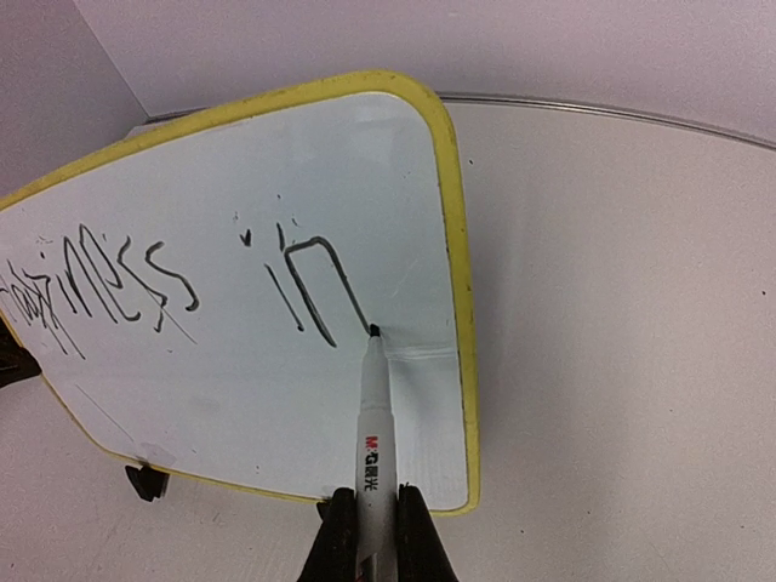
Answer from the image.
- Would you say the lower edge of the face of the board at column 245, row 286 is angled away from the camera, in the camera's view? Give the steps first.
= Normal (right, down, forward): x=-0.19, y=0.56, z=-0.81
Result: yes
